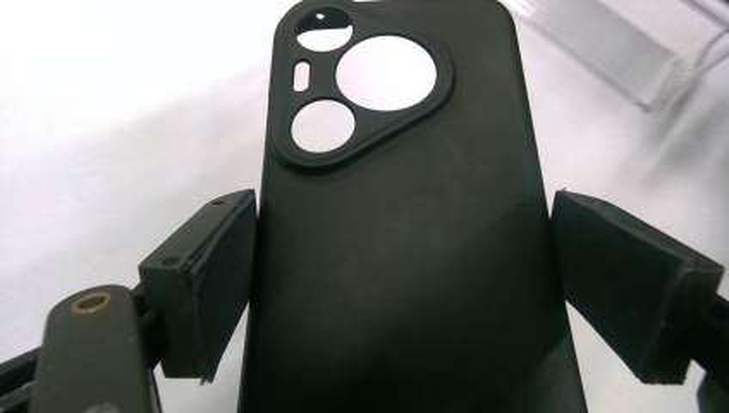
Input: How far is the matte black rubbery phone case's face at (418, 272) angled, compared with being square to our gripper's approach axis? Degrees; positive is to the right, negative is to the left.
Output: -7
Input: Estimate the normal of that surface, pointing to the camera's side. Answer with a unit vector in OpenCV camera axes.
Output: (-0.10, -0.30, -0.95)
